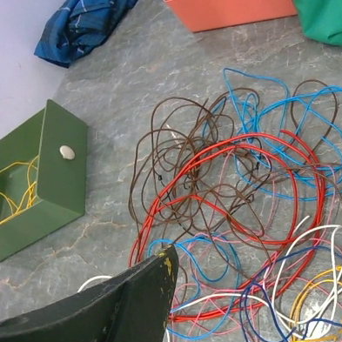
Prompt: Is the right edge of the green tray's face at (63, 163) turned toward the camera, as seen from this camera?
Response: Nope

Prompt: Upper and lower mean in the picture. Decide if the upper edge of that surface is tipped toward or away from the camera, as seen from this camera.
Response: Away

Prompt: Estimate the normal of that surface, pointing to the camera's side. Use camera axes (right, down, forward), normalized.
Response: [0.77, -0.45, -0.45]

